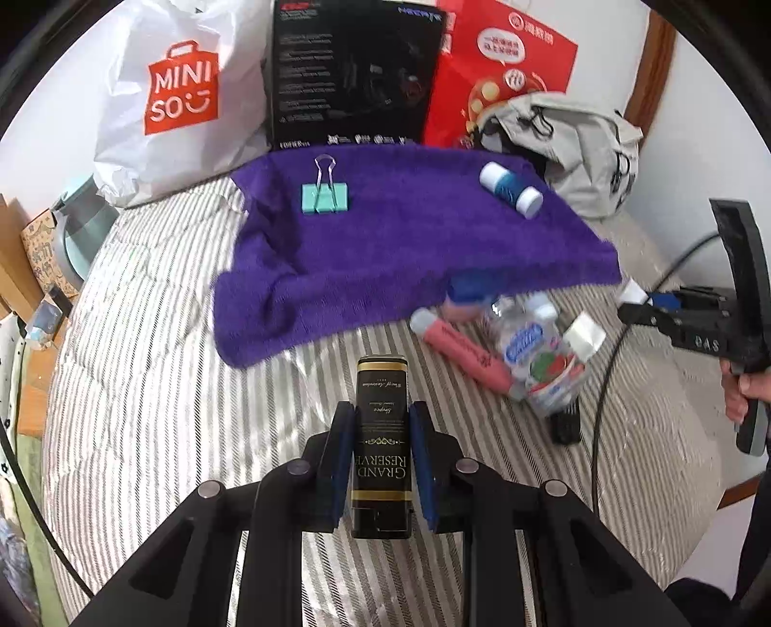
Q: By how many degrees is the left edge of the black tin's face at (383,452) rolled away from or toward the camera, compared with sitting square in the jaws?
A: 0 deg
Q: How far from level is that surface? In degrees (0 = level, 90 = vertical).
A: 5 deg
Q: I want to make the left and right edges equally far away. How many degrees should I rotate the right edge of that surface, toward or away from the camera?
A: turn it 2 deg toward the camera
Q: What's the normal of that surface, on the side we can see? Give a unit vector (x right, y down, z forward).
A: x=0.03, y=-0.57, z=-0.82
